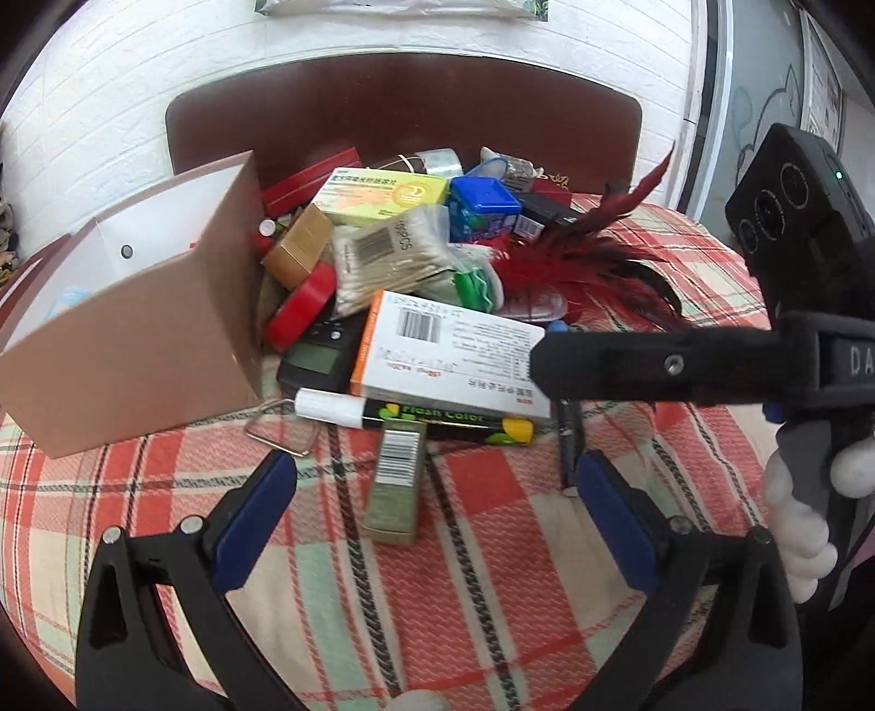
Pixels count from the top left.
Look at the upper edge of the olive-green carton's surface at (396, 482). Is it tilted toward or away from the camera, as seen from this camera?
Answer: Away.
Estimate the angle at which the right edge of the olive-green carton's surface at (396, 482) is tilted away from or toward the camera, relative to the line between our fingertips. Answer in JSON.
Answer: {"direction": "away", "degrees": 1}
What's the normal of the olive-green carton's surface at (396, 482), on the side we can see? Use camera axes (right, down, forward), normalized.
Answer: (0.03, -0.71, -0.70)
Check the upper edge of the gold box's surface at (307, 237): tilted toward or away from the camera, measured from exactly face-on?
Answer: Away.
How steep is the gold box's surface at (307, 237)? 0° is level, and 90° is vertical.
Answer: 54 deg.
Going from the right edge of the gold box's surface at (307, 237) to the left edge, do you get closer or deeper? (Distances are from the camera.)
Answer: Closer.
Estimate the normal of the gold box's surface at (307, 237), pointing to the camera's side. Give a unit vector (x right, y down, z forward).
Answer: (0.82, -0.42, -0.39)
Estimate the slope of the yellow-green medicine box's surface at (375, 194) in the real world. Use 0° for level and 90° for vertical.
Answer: 24 deg.
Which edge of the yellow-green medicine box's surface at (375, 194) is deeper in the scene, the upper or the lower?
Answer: The upper edge.
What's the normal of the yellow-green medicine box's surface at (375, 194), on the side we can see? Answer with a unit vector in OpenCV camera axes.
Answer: (-0.05, -0.36, -0.93)
